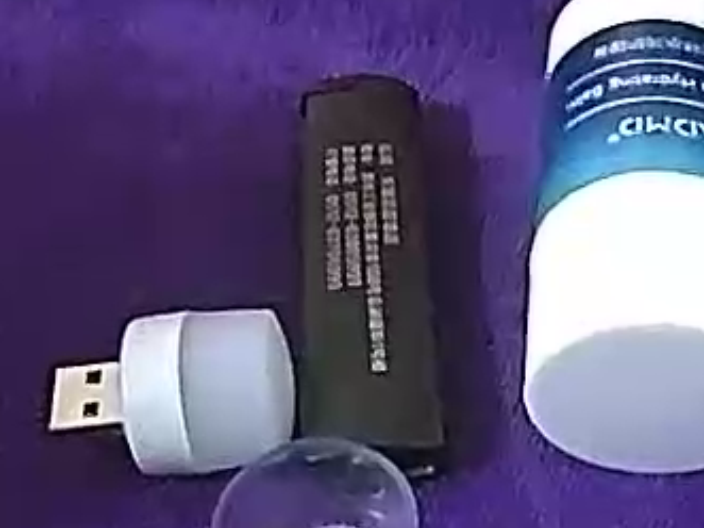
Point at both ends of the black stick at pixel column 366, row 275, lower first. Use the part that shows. column 372, row 474 and column 361, row 76
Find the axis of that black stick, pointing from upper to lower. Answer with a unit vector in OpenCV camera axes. x=0.01, y=0.74, z=-0.67
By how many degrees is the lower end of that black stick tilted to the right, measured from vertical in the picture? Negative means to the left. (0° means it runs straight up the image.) 2
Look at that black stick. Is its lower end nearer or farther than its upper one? Nearer.
